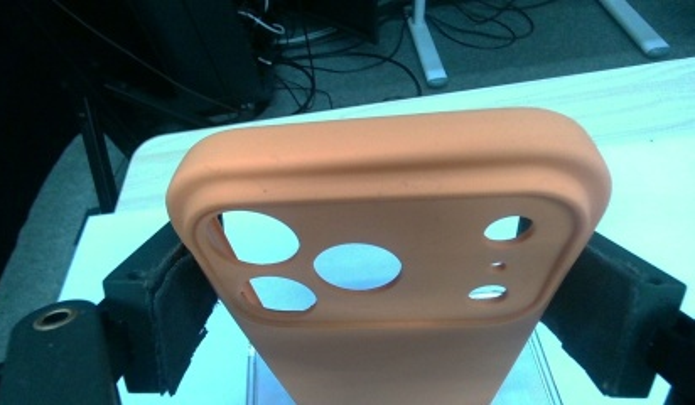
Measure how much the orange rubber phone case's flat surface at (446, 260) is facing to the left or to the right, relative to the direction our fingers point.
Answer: 3 degrees left
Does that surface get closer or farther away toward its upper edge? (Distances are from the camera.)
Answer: closer
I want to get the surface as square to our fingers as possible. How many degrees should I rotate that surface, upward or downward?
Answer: turn it 24 degrees up
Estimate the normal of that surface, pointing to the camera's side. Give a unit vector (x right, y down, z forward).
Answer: [-0.03, 0.66, -0.75]
